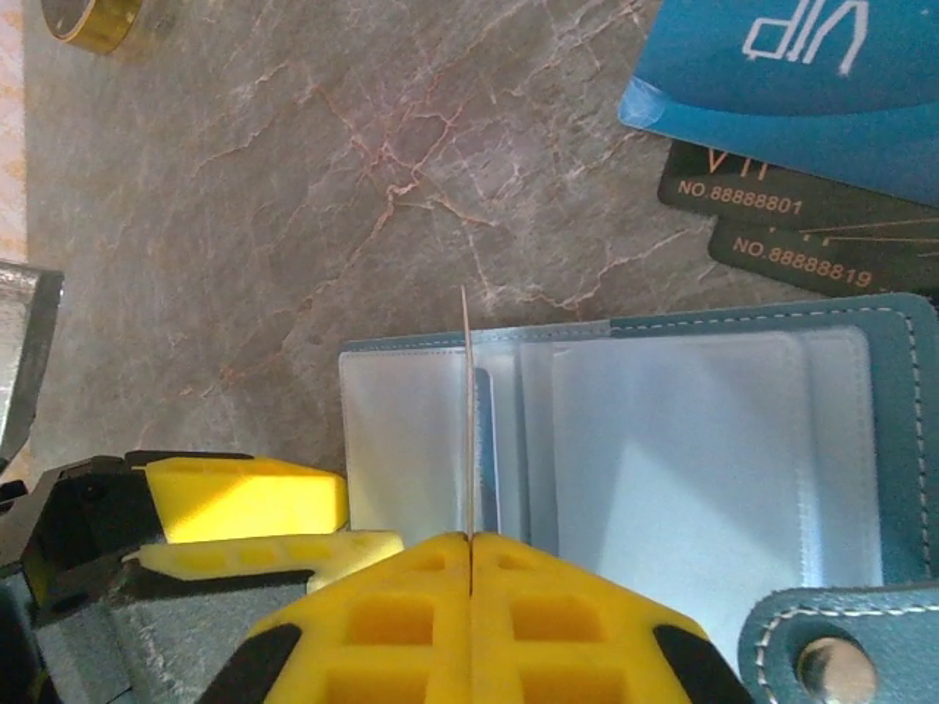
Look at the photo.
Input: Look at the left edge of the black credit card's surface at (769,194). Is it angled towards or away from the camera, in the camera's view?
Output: away
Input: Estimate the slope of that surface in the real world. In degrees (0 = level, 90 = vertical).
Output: 1°
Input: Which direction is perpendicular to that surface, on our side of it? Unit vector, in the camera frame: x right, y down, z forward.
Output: [-0.64, 0.01, -0.77]
